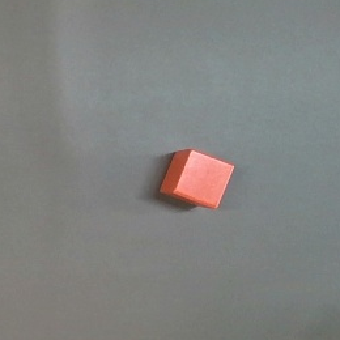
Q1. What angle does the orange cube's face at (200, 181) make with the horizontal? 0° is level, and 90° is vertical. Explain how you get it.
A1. Normal (right, down, forward): (0.38, -0.07, -0.92)
Up: (0.32, 0.00, -0.95)
Result: 5 degrees.

